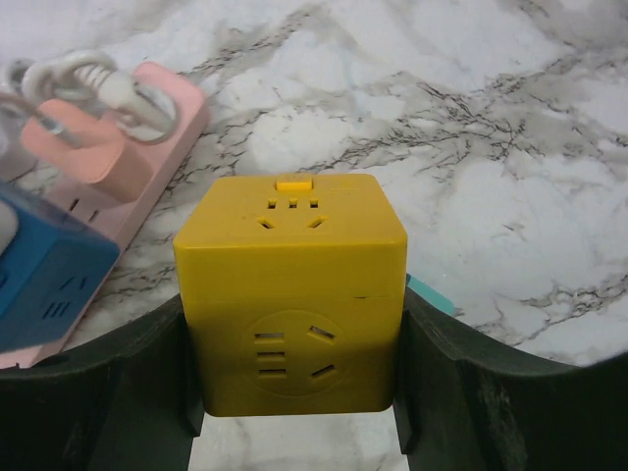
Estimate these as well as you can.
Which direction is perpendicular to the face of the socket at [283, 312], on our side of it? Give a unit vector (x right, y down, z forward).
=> (0.03, 0.39, -0.92)
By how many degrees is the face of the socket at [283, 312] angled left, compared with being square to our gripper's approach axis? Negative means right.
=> -2
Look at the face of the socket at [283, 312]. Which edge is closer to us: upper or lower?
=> The upper edge.
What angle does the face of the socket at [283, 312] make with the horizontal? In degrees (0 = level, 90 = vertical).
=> 29°.
